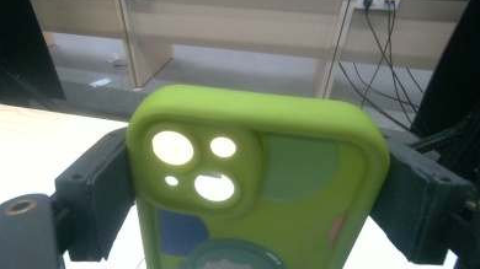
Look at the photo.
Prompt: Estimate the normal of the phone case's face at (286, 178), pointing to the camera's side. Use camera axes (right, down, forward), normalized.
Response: (-0.04, 0.43, -0.90)

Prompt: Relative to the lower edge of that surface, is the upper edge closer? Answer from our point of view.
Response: Yep

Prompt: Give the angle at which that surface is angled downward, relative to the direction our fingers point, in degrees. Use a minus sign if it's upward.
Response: 5

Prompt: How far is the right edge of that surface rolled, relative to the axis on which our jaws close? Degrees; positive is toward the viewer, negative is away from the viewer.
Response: 6

